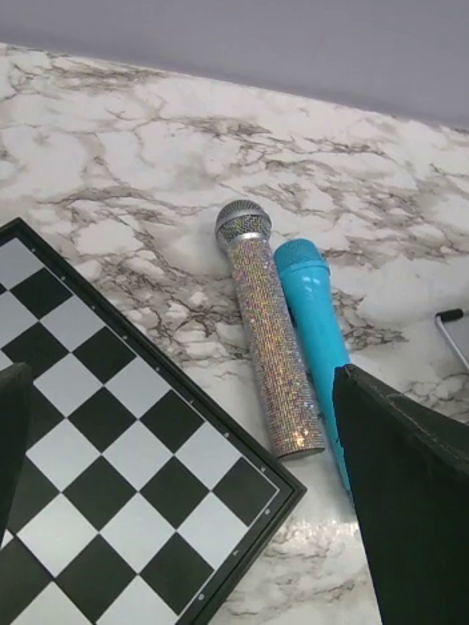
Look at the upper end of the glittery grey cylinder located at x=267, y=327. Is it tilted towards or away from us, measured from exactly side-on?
away from us

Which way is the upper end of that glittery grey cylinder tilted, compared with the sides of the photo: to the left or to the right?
to the left

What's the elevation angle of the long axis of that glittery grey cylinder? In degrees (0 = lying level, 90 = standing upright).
2°

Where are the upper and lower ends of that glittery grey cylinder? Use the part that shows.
x=234, y=201 and x=301, y=456

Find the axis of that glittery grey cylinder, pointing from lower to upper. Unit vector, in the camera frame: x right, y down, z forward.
(-0.21, -0.89, 0.41)

